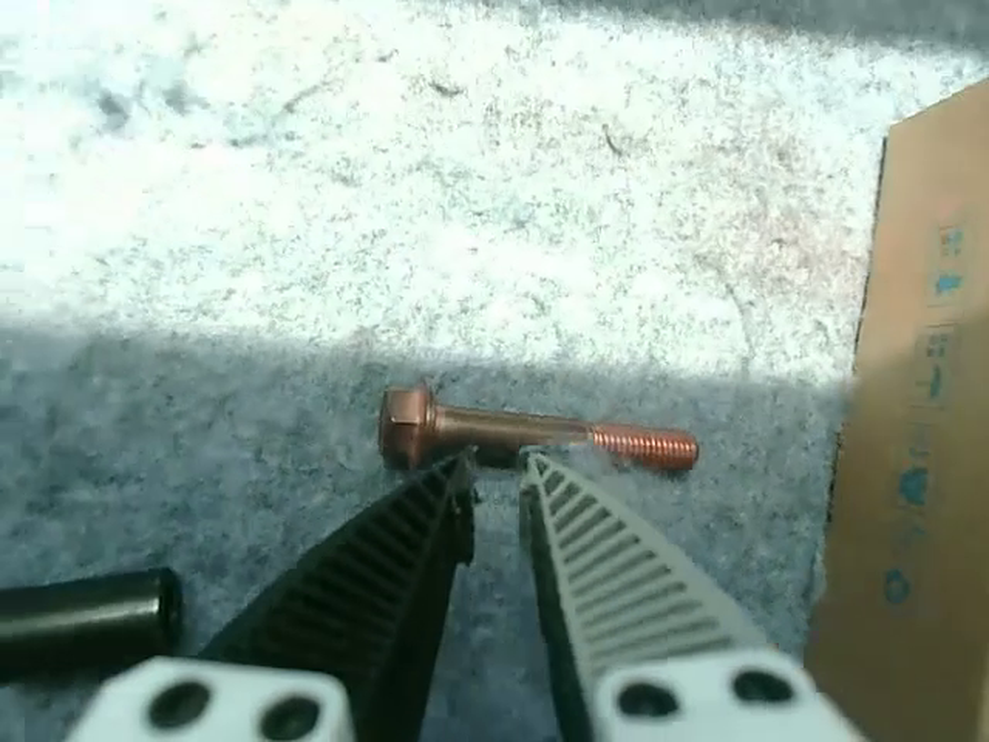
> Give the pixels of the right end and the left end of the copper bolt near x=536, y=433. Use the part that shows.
x=698, y=445 and x=379, y=421
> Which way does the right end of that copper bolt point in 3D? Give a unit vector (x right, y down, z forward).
[0.94, 0.10, 0.32]
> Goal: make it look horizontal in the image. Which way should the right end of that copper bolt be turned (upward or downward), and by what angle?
Turn it upward by 4°
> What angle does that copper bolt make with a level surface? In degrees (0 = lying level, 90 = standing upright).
6°
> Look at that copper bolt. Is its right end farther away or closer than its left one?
Farther away
